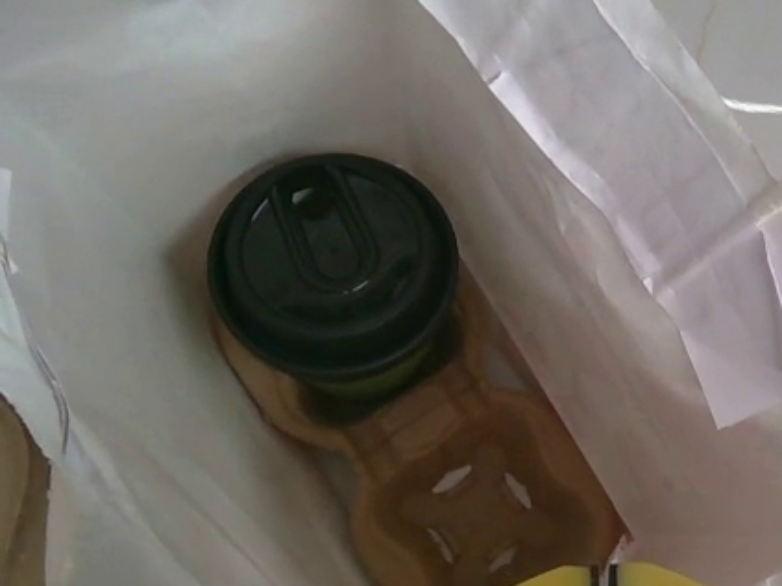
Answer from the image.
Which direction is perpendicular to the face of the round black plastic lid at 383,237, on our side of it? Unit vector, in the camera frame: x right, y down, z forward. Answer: (-0.01, -0.38, -0.93)
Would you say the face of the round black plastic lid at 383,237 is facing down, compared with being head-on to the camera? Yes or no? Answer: no
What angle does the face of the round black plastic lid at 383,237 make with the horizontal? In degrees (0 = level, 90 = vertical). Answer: 6°
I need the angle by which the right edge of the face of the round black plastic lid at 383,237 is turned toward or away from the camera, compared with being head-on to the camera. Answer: 1° toward the camera
